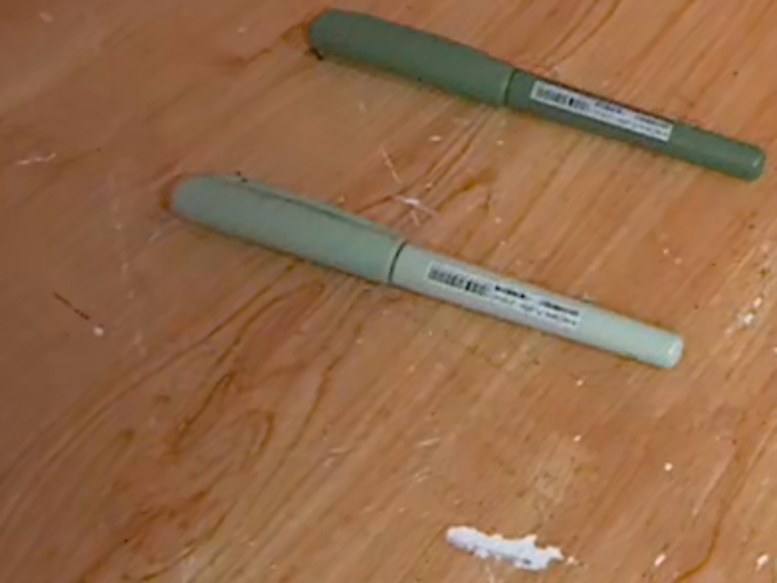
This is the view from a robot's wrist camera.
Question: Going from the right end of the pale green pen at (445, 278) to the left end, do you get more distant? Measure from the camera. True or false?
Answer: True.

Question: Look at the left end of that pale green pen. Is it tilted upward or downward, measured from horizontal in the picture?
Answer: Upward.

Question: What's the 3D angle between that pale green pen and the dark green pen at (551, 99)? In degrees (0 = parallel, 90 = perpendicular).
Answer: 4°.

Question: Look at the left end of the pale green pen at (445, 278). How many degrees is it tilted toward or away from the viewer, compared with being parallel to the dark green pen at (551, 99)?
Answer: 3° away from the viewer.

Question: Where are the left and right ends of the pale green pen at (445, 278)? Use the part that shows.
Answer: (175, 186) and (680, 358)

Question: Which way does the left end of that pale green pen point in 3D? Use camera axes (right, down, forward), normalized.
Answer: x=-0.91, y=-0.34, z=0.24

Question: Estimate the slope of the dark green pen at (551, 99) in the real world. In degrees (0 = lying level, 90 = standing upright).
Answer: 2°.

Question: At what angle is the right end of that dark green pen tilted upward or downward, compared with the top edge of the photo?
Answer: 18° downward.

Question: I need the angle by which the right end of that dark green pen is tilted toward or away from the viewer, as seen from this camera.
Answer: 8° toward the viewer.

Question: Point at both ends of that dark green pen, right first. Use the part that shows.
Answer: (765, 167) and (311, 23)

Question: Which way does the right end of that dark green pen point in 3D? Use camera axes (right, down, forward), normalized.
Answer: x=0.94, y=0.29, z=-0.19

